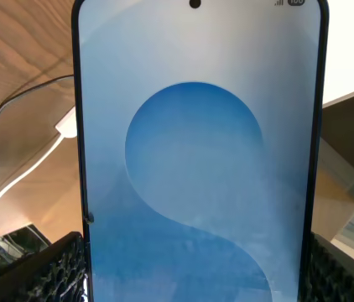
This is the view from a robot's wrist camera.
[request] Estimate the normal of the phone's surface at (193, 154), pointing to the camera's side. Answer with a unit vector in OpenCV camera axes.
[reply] [-0.14, 0.18, -0.97]
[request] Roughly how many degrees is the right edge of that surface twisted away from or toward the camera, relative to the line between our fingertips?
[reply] 4° toward the camera
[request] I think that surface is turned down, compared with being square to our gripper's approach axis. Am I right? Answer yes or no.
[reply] no
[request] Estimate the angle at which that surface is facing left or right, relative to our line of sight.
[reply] 5° left
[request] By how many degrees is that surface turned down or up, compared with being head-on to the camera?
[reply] 11° down
